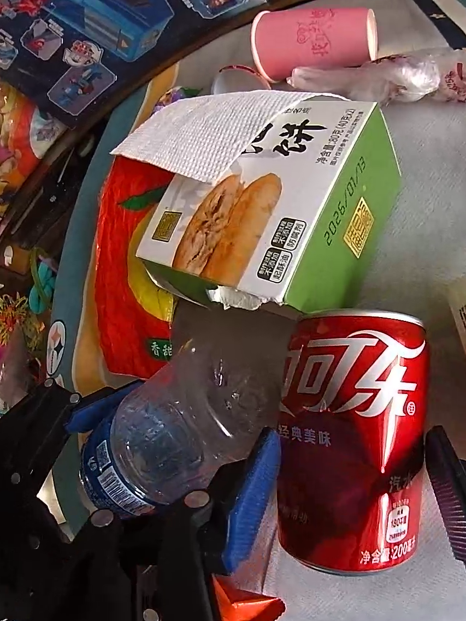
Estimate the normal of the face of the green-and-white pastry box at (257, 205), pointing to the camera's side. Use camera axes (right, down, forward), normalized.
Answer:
(-0.57, -0.23, -0.78)
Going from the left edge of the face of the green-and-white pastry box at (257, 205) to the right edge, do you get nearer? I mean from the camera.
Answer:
Yes
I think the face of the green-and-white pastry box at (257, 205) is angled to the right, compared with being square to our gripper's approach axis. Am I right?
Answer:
No
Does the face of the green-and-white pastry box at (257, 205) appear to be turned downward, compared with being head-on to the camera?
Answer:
No
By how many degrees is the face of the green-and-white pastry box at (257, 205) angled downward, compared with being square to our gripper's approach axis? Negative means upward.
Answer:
-22
